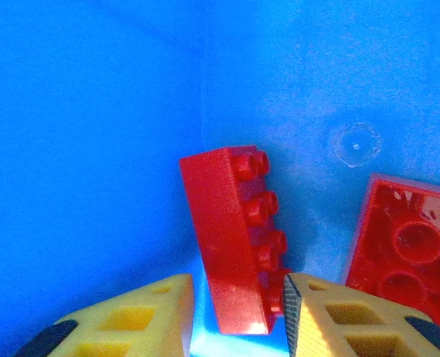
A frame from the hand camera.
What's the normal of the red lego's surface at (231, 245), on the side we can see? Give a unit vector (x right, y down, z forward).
x=-0.42, y=0.14, z=-0.90

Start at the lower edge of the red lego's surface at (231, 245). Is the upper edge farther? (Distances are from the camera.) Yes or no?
no

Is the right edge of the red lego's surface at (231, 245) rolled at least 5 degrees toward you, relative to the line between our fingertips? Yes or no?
yes

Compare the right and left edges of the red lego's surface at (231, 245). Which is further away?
left

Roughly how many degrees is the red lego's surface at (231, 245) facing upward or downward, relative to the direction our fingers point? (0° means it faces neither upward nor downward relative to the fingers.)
up by 18 degrees

